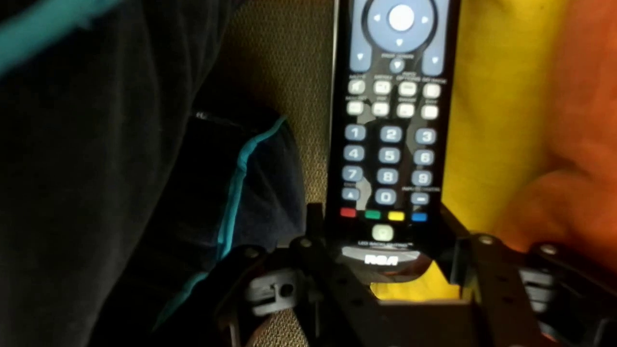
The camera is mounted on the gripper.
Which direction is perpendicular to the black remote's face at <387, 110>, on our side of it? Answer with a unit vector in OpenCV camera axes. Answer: (-0.05, 0.19, -0.98)
